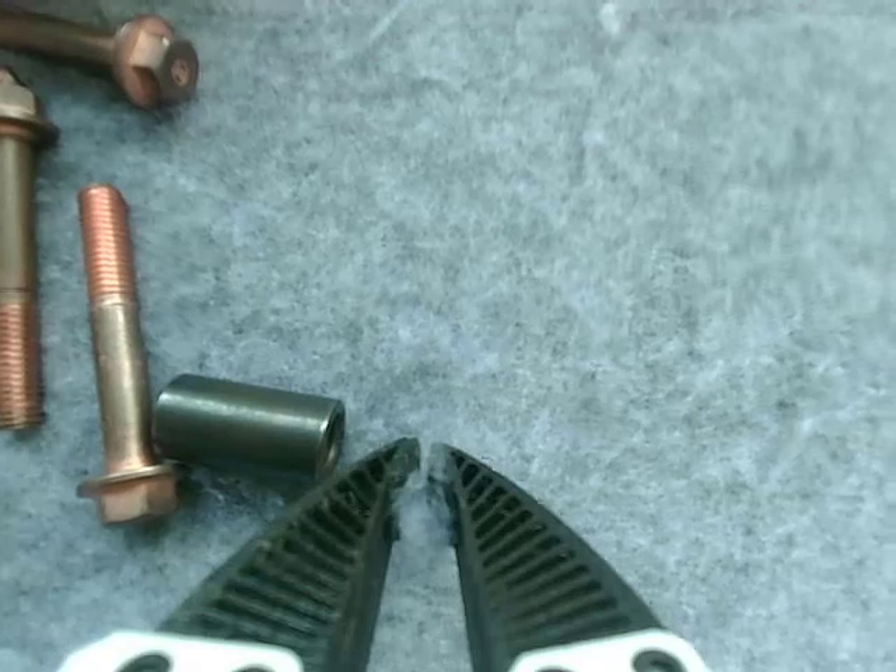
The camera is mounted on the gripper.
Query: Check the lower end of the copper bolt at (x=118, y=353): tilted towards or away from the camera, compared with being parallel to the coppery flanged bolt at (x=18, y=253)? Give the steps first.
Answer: Ends: lower (x=137, y=519); upper (x=98, y=185)
Axis, upper to lower (right, down, forward): x=0.23, y=0.95, z=-0.23
Other ends: lower (x=19, y=429); upper (x=22, y=71)
Other axis, upper to lower: x=0.04, y=1.00, z=-0.06
Result: Towards.
